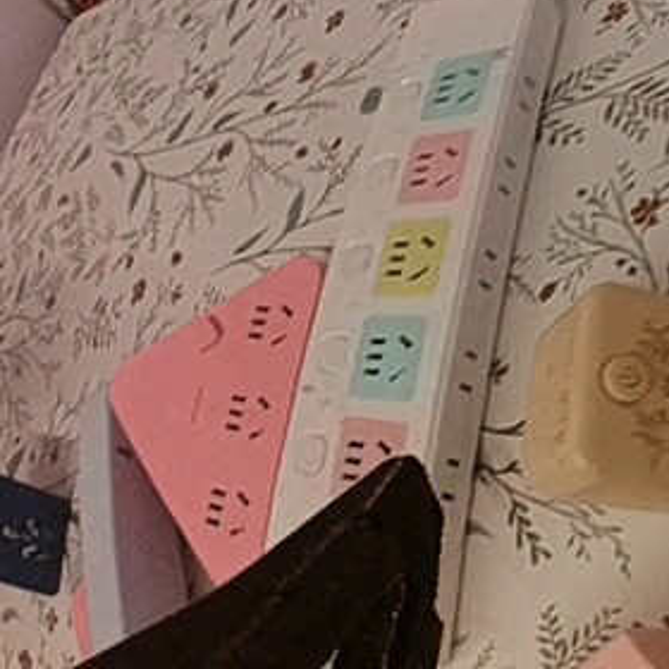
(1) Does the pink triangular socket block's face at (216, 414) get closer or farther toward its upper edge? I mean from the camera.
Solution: farther
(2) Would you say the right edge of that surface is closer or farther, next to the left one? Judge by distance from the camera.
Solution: closer
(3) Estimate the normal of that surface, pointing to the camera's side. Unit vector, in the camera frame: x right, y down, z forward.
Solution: [-0.52, -0.34, -0.78]
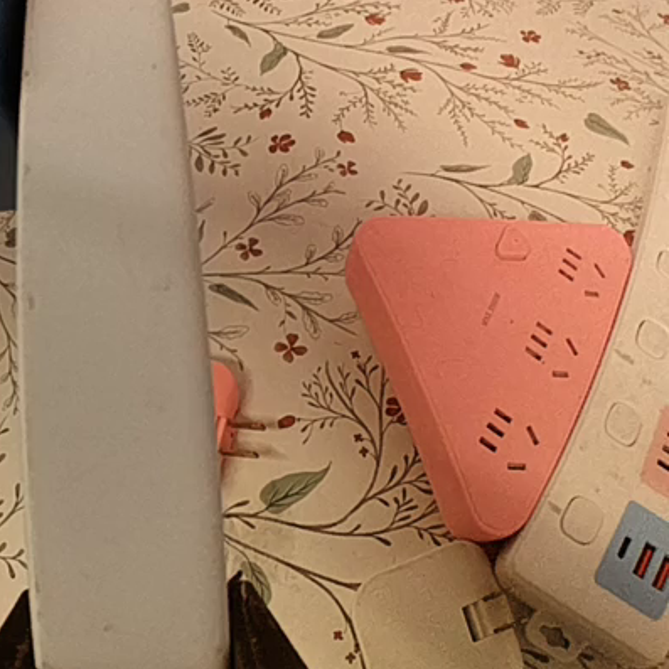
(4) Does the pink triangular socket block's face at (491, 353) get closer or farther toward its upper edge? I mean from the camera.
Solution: farther
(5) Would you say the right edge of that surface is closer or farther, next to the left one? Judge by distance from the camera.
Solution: farther
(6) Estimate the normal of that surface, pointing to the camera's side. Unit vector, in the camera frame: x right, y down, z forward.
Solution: [0.12, -0.38, -0.92]
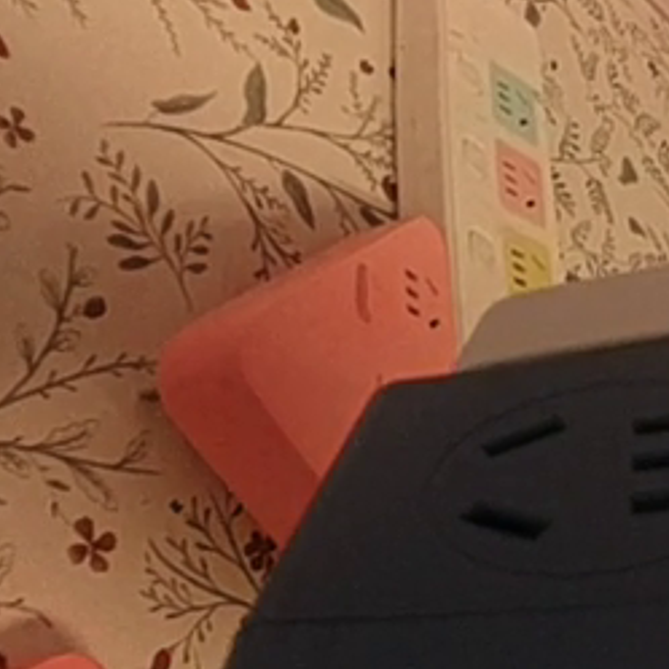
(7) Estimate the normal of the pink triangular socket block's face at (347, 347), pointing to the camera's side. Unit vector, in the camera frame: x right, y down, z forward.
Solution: [0.80, -0.24, -0.54]
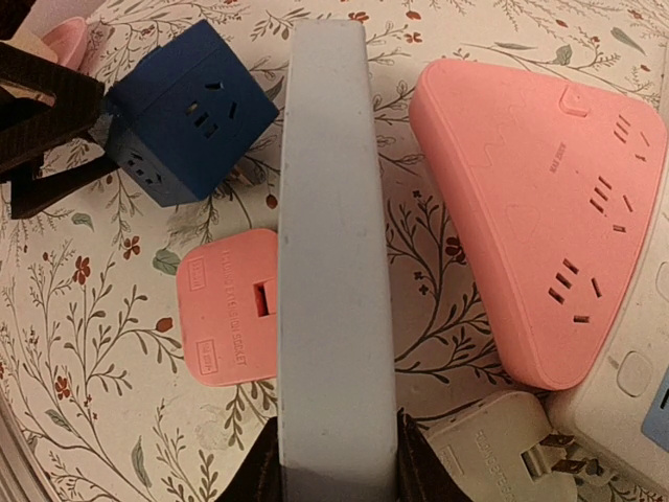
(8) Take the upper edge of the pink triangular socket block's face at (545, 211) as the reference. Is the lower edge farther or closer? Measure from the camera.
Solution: closer
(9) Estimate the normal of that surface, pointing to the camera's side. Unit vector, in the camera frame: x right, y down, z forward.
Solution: [-0.03, -0.20, -0.98]
